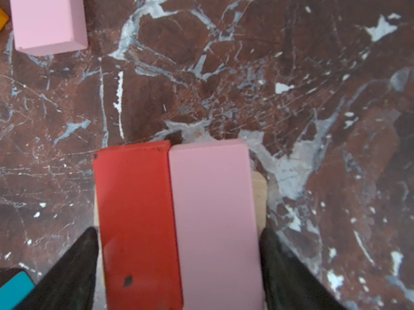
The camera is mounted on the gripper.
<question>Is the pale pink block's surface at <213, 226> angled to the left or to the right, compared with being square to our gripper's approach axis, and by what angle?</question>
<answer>7 degrees to the left</answer>
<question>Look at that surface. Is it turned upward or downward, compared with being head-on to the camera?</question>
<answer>downward</answer>
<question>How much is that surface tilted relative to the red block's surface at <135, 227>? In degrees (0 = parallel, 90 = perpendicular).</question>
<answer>1 degree</answer>
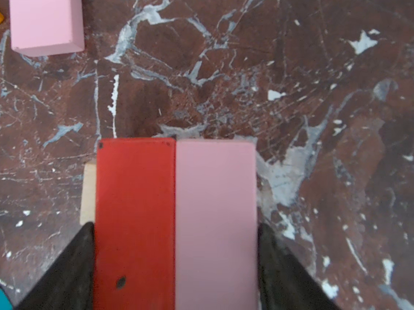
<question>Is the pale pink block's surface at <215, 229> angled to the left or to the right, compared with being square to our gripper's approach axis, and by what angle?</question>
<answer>1 degree to the left</answer>
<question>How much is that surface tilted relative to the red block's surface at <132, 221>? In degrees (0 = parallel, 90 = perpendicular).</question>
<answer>2 degrees</answer>
